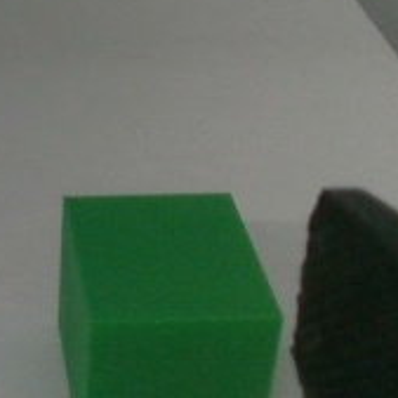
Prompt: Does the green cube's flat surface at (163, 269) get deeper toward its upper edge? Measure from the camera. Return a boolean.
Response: True

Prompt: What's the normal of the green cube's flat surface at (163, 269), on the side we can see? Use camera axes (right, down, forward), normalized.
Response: x=0.10, y=-0.78, z=-0.62

